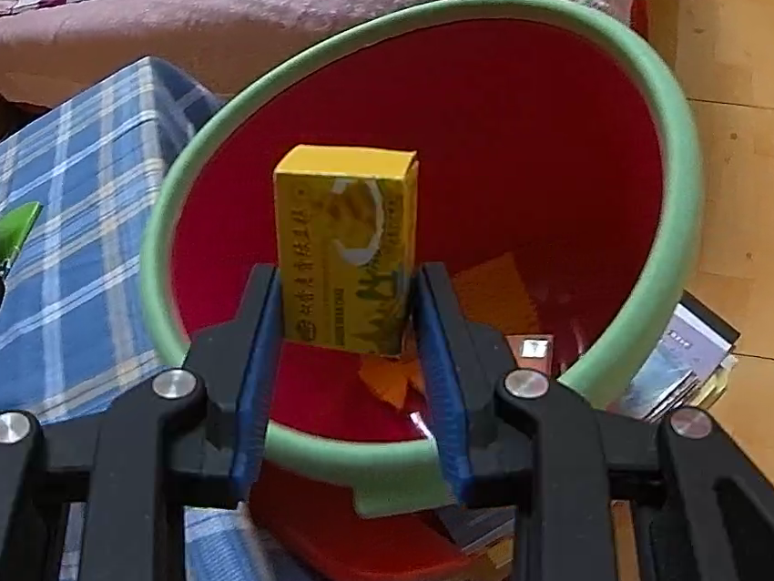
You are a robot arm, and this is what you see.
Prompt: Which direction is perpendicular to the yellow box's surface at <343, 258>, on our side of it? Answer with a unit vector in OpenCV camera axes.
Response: (-0.14, 0.44, -0.89)

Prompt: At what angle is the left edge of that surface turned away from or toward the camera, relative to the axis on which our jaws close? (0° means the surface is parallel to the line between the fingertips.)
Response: away from the camera by 12 deg

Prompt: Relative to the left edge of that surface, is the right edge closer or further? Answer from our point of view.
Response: closer

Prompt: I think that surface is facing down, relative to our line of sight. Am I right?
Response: yes

